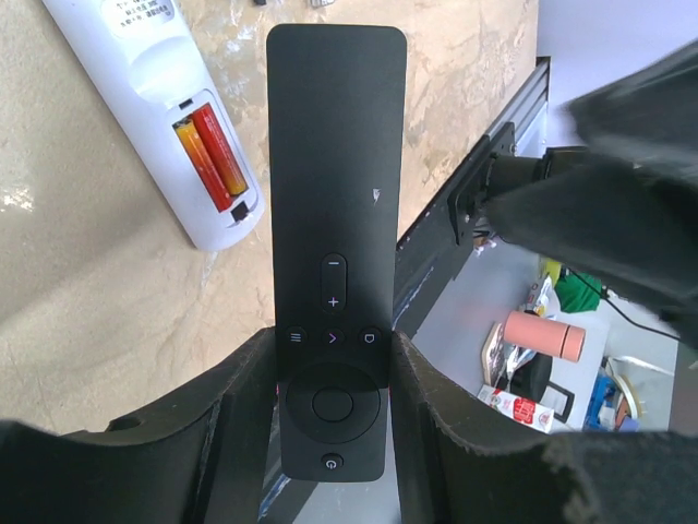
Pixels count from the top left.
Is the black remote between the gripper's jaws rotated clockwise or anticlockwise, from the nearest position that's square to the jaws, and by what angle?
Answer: 2° clockwise
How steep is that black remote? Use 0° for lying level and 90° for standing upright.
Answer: 0°
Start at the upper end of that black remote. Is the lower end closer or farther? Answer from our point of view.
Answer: farther
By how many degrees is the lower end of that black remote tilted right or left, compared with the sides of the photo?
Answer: 1° left
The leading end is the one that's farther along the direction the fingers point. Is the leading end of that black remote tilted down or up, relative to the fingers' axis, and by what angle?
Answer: 59° up
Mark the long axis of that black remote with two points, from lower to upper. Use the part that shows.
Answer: (x=327, y=481) and (x=337, y=25)
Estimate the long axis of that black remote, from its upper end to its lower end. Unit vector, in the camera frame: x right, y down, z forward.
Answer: [-0.03, 0.96, 0.28]
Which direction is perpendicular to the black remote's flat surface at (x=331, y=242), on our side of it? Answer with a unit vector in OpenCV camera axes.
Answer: [-0.01, 0.28, -0.96]
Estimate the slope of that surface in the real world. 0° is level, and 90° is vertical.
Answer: 54°
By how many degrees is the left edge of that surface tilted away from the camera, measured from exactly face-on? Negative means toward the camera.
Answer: 3
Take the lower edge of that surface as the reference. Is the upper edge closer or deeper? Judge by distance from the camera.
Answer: closer
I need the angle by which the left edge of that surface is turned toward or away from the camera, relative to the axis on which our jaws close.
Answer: 1° away
